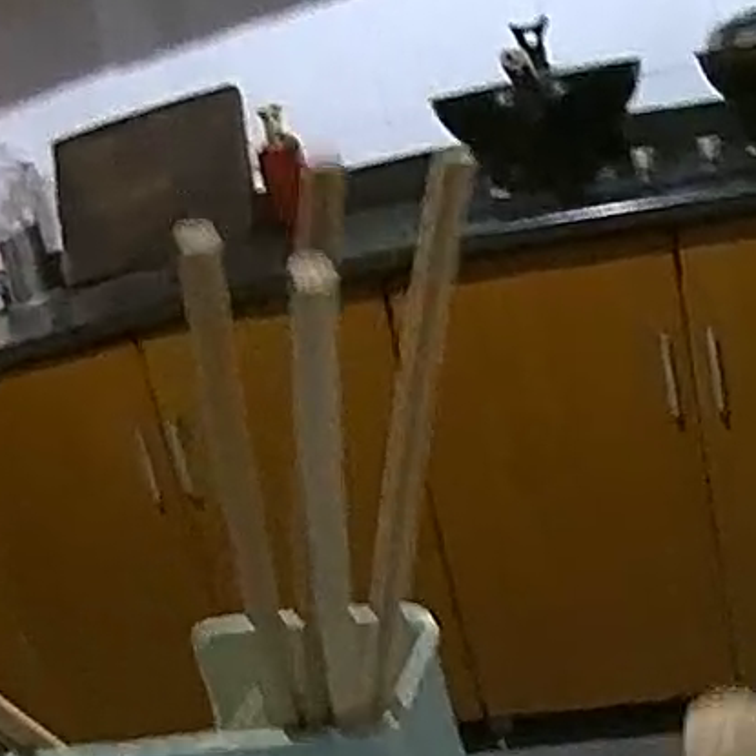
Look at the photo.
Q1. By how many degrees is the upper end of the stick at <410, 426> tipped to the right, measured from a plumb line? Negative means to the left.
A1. 19

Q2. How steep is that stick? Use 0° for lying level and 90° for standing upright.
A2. 69°

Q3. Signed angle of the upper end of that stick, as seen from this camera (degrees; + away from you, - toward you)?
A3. -24

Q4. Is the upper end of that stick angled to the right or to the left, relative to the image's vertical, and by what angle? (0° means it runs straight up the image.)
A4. to the right by 8°

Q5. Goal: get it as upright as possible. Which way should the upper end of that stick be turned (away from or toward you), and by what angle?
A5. turn it away from me by 10°

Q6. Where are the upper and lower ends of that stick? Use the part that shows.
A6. <455, 149> and <379, 706>

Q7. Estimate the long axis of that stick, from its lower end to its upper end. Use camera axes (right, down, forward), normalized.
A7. x=0.11, y=-0.93, z=-0.35

